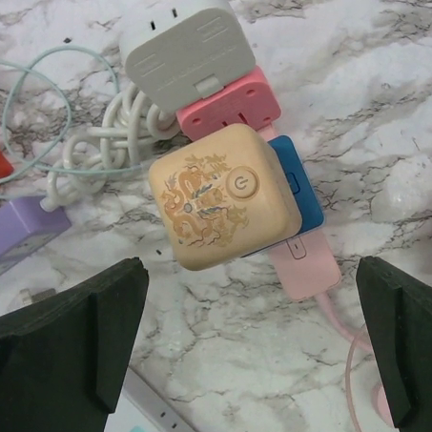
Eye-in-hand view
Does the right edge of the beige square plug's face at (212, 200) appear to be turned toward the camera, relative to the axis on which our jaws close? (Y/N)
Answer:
Y
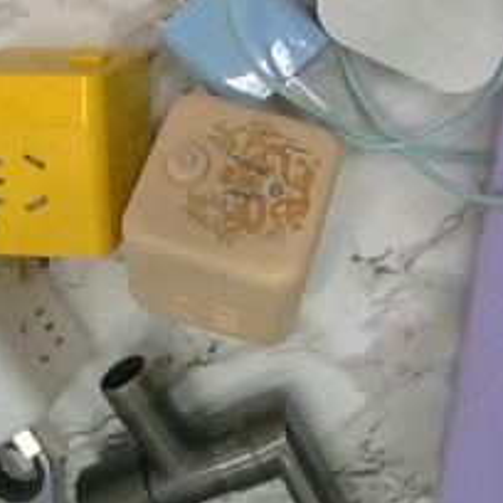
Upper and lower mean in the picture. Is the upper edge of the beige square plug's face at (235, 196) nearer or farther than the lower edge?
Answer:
Farther
